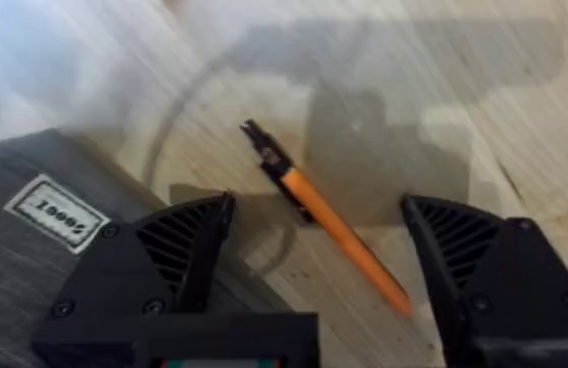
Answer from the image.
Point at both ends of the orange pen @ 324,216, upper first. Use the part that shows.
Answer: 241,125 and 412,313
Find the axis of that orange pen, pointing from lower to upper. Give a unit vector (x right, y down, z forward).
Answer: (-0.66, -0.72, -0.18)
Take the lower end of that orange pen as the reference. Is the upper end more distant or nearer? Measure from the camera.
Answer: Nearer.
